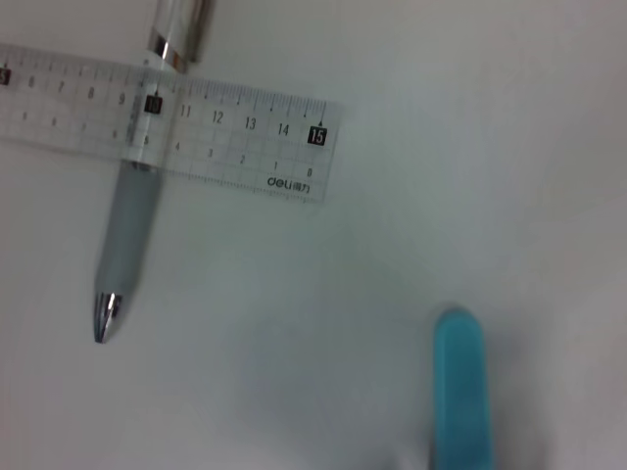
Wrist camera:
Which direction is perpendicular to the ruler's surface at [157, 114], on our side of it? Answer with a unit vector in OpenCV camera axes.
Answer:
x=-0.18, y=-0.04, z=-0.98
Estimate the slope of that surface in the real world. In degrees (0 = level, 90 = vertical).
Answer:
8°
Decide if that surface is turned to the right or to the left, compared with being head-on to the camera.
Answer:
to the left
